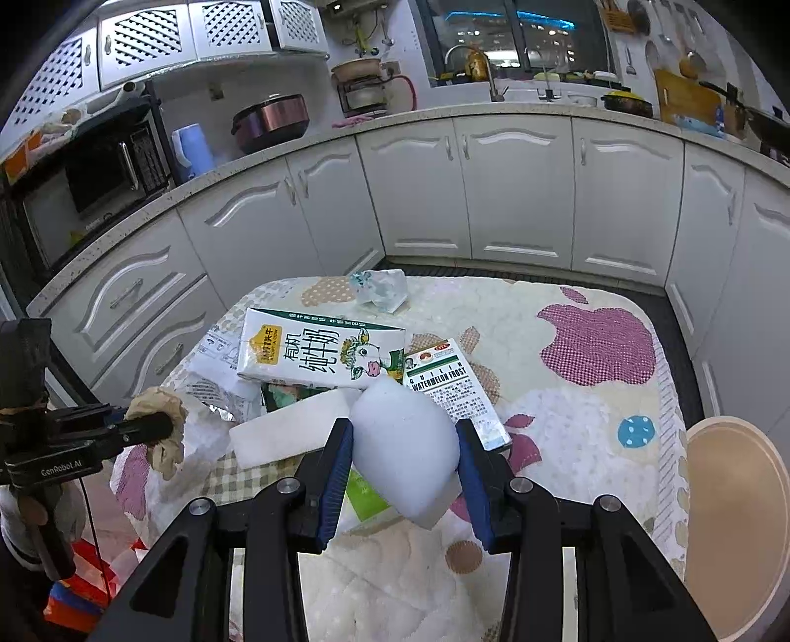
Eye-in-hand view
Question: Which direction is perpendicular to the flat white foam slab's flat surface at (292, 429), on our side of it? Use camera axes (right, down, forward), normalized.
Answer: x=-0.05, y=-0.42, z=-0.91

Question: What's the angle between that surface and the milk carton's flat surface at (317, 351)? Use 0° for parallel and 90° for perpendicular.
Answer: 21 degrees.

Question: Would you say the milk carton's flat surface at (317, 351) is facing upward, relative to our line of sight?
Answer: Yes.

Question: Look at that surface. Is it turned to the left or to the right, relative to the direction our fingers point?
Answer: To the right.

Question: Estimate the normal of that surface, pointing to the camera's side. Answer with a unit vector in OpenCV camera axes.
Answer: x=0.28, y=-0.28, z=-0.92

